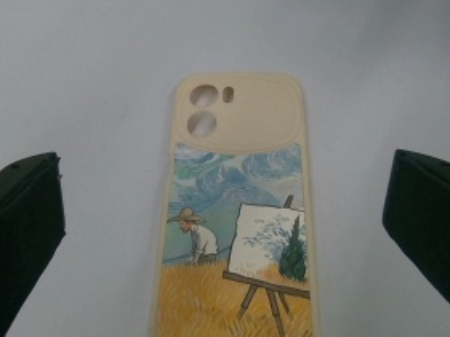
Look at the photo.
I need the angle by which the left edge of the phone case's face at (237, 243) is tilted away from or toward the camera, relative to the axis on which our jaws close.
Away by 7°.
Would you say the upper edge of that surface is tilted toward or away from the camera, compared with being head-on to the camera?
Away.
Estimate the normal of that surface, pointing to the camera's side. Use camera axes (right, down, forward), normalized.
[-0.02, -0.45, -0.90]
